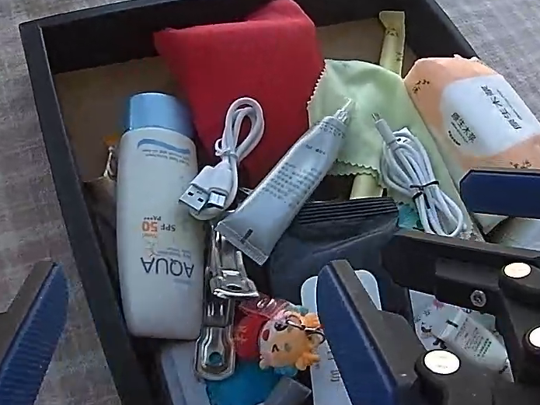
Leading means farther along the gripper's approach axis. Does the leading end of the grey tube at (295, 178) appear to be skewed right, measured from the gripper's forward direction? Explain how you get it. Ends: upper (351, 103); lower (237, 250)
Axis, lower to upper (right, down, forward): [0.57, -0.71, 0.40]
Fingers: [-0.16, -0.38, 0.91]
Result: yes
